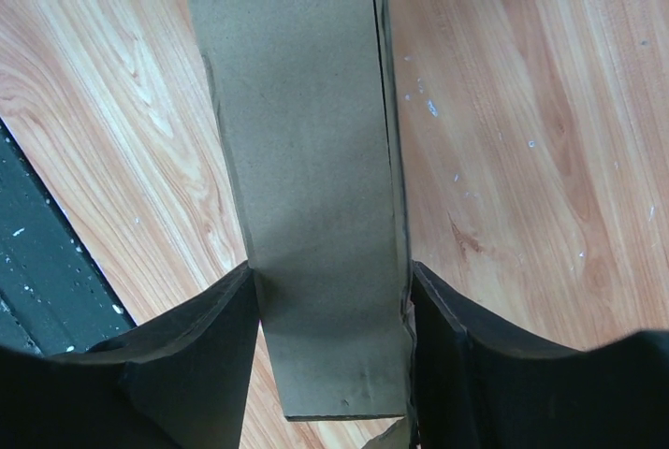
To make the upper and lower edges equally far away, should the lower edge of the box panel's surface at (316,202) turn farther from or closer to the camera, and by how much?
turn it 16° closer to the camera
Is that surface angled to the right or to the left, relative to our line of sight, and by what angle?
9° to the left
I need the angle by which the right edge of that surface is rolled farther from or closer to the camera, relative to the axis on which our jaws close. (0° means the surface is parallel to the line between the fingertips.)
6° closer to the camera
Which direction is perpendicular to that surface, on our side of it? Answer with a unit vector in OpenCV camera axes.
[-0.11, 0.32, -0.94]
